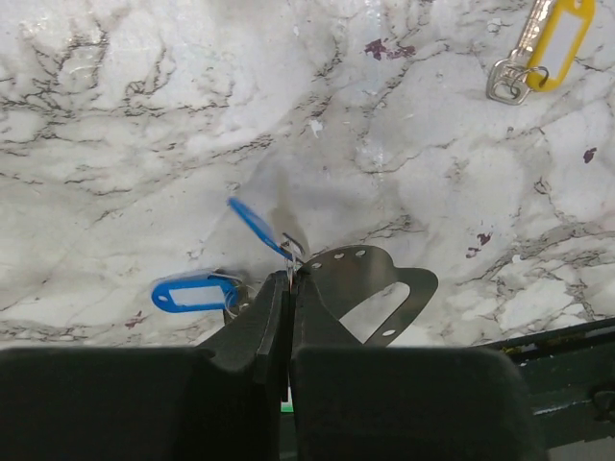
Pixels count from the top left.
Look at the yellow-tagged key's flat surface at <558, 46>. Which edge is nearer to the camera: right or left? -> The left edge.
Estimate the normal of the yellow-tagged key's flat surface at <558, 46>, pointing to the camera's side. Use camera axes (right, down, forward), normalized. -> x=0.13, y=0.34, z=-0.93
